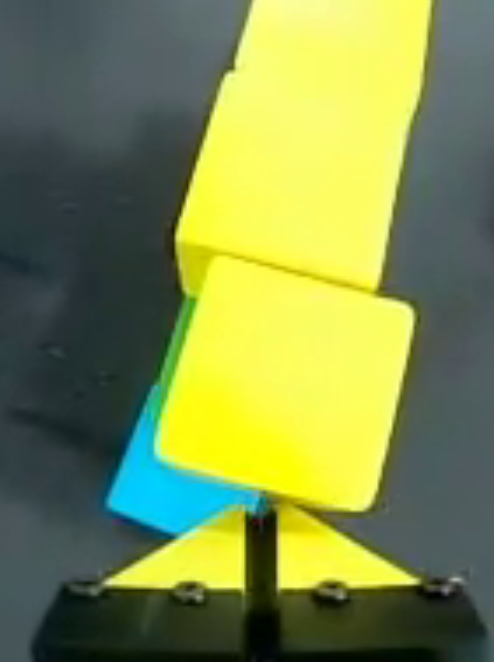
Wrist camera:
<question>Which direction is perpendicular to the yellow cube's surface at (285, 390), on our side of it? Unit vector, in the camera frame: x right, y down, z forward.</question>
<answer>[0.03, -0.23, -0.97]</answer>
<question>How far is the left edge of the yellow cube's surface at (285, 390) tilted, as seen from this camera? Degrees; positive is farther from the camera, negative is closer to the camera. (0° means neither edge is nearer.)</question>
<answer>-4</answer>
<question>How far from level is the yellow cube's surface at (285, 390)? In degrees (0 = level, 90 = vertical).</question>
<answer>1°</answer>
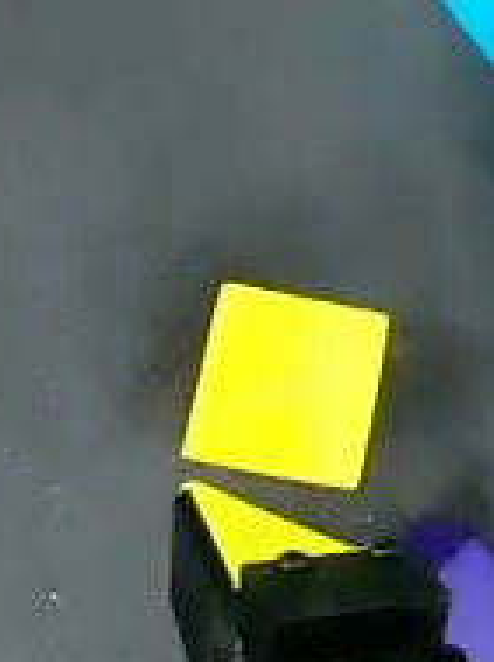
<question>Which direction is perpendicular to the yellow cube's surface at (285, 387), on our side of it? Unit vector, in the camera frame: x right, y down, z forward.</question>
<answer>[0.12, -0.18, -0.98]</answer>
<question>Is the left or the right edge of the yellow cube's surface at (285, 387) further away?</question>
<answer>Right</answer>
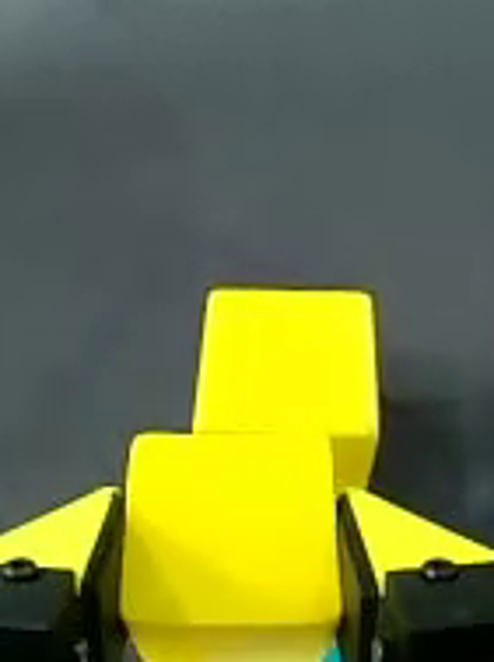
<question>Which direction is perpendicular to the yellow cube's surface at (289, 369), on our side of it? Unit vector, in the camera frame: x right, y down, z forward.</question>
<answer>[-0.04, -0.54, -0.84]</answer>
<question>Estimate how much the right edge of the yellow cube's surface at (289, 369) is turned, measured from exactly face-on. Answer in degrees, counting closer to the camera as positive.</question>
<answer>0</answer>
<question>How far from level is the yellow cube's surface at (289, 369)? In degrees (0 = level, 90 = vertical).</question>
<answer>5°</answer>
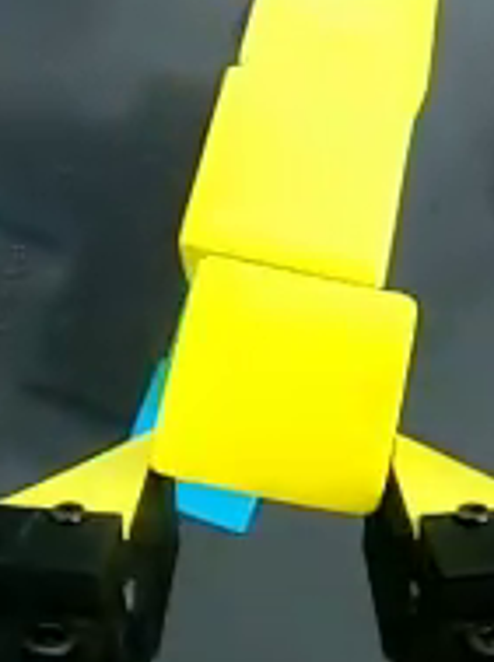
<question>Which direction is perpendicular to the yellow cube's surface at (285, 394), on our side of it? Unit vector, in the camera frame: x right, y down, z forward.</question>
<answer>[-0.08, -0.23, -0.97]</answer>
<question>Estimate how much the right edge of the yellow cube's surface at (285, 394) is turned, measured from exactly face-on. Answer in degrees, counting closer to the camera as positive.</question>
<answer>2</answer>
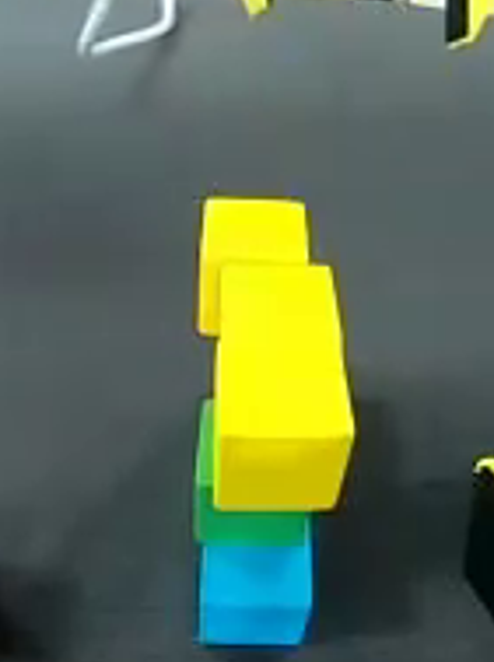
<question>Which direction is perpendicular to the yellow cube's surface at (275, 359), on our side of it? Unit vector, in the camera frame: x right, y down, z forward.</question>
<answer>[0.06, -0.73, -0.68]</answer>
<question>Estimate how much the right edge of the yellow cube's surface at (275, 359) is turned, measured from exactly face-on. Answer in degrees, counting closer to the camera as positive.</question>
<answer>-7</answer>
